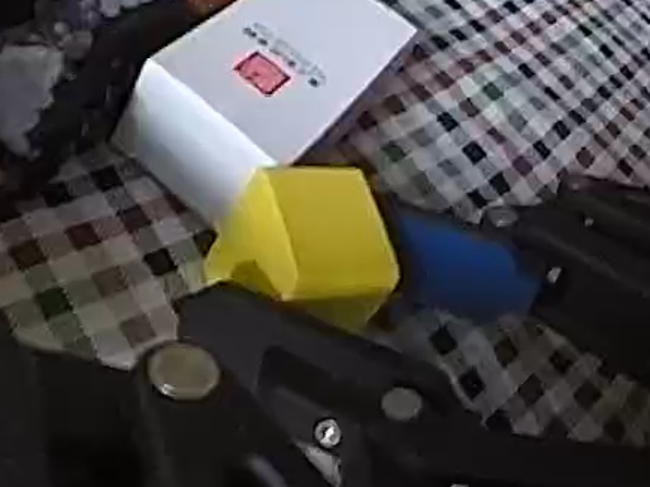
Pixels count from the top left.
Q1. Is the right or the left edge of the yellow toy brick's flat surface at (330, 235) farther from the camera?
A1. Right.

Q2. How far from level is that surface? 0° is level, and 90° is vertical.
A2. 3 degrees.

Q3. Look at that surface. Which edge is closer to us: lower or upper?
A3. Lower.

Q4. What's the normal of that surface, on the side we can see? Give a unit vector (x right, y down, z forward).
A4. [0.49, -0.57, -0.66]

